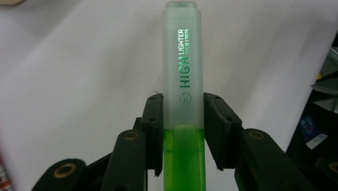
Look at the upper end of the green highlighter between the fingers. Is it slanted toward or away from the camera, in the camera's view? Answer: Away
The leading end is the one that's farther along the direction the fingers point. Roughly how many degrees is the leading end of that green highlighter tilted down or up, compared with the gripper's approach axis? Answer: Up by 64 degrees
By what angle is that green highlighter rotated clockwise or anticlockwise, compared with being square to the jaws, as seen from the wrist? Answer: 0 degrees
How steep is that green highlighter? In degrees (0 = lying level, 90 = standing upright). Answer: 2 degrees
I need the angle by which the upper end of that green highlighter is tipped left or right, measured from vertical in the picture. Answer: Left by 1 degree
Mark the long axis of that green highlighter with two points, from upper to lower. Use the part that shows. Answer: (180, 1) and (182, 190)
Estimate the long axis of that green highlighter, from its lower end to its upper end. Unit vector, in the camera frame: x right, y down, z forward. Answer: [0.00, -0.99, 0.15]
